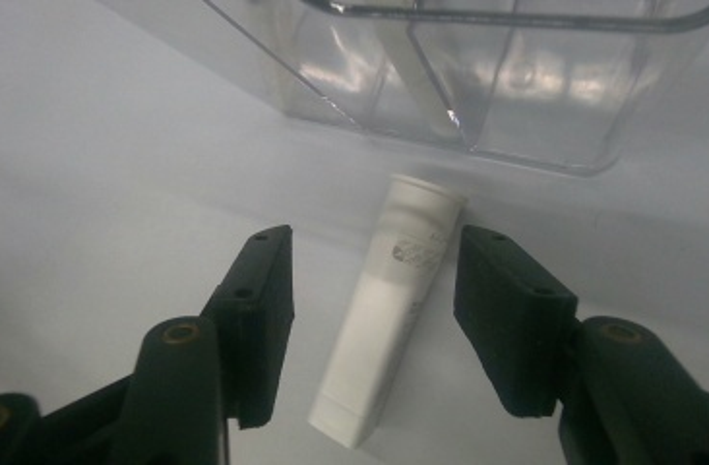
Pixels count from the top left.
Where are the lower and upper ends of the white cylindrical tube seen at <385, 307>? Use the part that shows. <335, 440> and <432, 183>
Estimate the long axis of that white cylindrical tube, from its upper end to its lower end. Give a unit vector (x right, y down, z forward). x=-0.34, y=0.94, z=0.07
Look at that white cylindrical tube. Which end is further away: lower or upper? the lower end
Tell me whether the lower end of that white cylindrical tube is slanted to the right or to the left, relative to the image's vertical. to the left
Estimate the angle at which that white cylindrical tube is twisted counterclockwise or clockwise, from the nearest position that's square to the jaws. 20° clockwise
